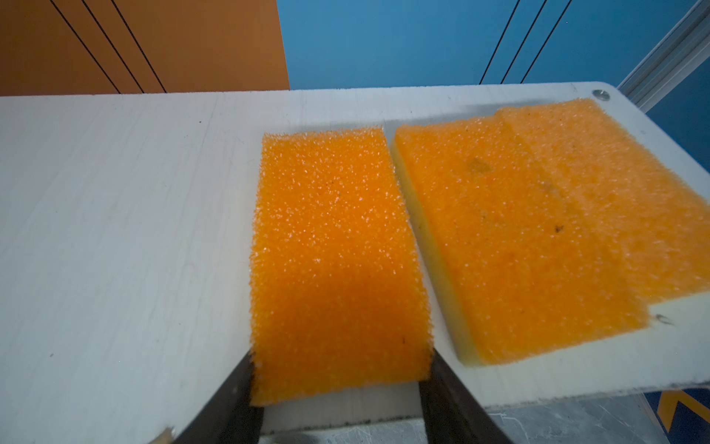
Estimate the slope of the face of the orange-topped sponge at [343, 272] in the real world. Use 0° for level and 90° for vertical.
2°

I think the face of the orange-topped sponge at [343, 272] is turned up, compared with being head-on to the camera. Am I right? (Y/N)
Y

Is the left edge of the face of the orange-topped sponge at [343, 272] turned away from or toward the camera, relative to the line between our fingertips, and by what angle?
2° toward

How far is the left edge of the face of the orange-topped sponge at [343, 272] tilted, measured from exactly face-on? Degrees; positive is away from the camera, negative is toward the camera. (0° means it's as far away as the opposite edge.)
-1

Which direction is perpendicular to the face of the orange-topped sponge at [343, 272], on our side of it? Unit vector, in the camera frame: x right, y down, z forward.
[0.06, -0.49, -0.87]

